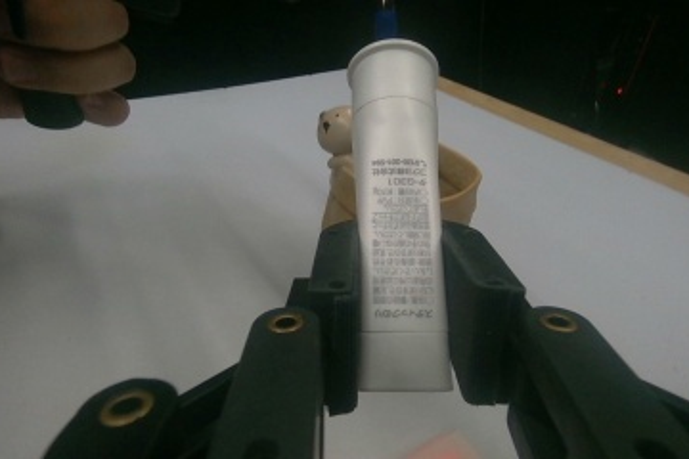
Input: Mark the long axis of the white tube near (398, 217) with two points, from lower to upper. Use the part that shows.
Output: (407, 391) and (388, 40)
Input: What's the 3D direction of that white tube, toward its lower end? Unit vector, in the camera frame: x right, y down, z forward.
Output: x=0.01, y=0.95, z=-0.30
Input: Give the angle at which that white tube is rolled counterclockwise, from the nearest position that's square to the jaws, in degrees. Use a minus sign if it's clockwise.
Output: 2
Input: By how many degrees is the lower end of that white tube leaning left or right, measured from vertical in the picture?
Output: 3 degrees right.
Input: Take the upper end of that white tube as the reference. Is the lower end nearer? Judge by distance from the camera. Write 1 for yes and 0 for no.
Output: 1
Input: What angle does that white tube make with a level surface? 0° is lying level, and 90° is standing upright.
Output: 36 degrees.
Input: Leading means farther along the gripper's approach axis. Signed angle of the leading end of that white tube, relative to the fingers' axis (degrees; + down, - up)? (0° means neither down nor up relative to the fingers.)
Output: -55
